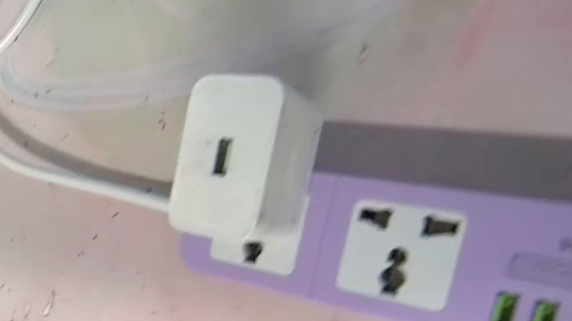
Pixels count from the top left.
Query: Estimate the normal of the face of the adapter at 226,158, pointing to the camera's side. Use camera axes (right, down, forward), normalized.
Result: (-0.25, -0.09, -0.96)
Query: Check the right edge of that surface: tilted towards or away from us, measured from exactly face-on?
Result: towards us
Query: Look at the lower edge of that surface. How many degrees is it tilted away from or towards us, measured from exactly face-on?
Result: 5 deg towards us
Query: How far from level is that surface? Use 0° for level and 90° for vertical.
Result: 2 deg
